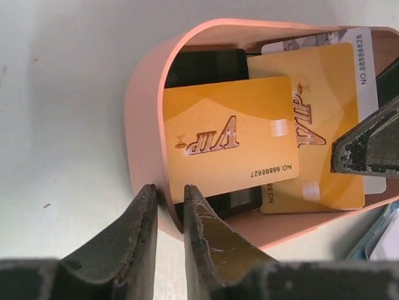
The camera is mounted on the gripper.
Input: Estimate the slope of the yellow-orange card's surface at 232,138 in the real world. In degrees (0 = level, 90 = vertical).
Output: 10°
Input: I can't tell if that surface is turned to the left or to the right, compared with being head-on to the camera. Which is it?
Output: right
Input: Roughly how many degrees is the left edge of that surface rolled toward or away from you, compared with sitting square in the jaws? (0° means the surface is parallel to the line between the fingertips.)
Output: 21° toward
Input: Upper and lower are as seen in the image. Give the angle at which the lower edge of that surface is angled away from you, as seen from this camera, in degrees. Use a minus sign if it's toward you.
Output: 2
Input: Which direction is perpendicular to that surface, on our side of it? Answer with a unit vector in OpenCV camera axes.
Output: (0.41, 0.06, -0.91)
